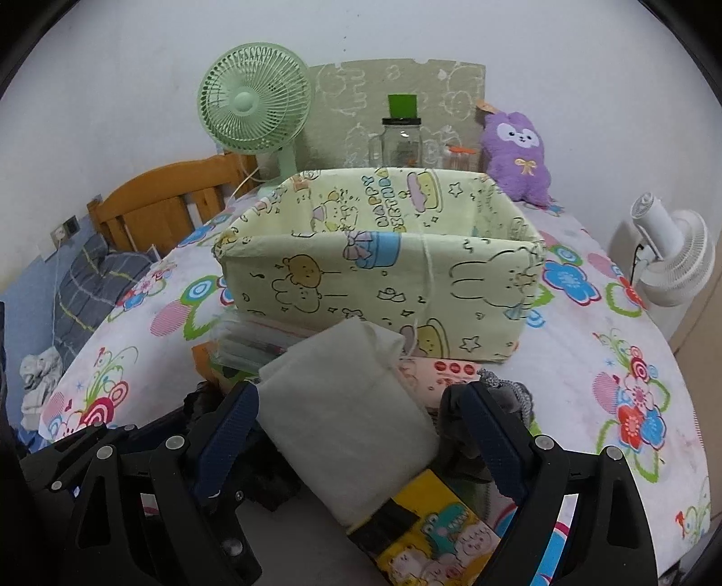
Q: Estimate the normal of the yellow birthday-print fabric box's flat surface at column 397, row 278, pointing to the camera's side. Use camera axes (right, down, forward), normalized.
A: [-0.14, 0.64, -0.76]
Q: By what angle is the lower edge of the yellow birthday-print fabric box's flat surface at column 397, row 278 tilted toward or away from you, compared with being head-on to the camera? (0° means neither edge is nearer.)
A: 37 degrees away
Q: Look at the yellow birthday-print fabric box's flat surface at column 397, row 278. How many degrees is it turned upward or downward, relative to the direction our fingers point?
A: 29 degrees down
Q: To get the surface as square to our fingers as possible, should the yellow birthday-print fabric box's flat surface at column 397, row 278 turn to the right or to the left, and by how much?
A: Turn it 10 degrees right
